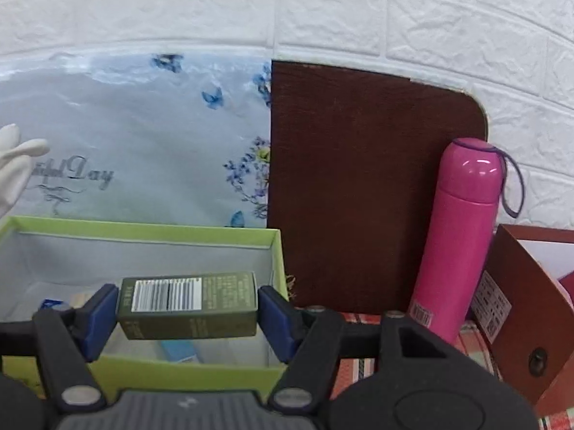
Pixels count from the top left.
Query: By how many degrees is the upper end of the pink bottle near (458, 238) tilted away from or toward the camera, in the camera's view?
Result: Toward by 21°.
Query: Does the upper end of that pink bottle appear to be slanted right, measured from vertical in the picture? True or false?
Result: True.
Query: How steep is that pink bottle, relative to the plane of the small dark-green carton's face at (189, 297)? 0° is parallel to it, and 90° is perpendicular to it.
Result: 70°.
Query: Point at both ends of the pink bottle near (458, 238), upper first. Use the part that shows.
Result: (473, 138) and (429, 335)
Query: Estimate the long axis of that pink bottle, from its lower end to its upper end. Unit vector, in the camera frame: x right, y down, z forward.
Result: x=0.05, y=-0.94, z=-0.34
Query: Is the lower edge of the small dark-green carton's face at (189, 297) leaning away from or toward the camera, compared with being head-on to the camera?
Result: Toward.
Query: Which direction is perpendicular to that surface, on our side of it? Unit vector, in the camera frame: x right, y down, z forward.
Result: x=0.07, y=-0.77, z=-0.63
